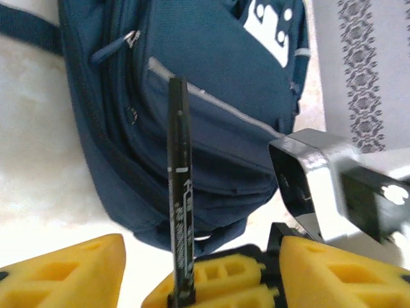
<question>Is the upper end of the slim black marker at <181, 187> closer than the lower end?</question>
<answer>Yes</answer>
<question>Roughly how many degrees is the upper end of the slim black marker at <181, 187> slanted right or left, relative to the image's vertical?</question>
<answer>Left by 2 deg</answer>
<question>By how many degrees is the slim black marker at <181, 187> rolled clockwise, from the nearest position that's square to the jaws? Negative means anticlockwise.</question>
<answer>-1</answer>
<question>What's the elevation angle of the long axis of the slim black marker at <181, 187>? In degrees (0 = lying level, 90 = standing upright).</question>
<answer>13 deg</answer>
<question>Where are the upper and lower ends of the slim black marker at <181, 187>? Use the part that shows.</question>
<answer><177, 77> and <186, 307></answer>
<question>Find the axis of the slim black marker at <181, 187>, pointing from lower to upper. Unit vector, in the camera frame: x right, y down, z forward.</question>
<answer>x=-0.01, y=-0.97, z=-0.25</answer>
